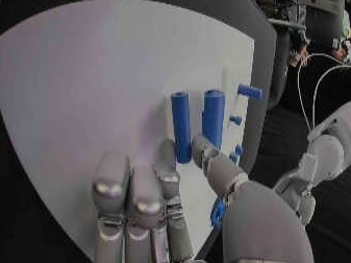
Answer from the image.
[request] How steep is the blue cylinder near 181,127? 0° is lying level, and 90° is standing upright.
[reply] 2°
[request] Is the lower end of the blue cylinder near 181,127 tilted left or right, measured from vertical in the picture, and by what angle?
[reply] 5° right
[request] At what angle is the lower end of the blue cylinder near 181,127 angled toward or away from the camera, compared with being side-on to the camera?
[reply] 23° away from the camera
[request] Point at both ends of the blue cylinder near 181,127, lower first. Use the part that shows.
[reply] 184,162 and 178,92
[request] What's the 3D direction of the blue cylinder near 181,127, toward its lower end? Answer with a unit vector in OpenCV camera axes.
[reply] [0.12, 0.91, 0.40]
